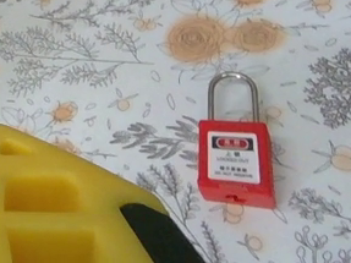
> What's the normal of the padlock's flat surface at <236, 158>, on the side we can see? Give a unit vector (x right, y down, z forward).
[-0.20, -0.43, -0.88]
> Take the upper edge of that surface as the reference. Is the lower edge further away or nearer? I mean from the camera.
nearer
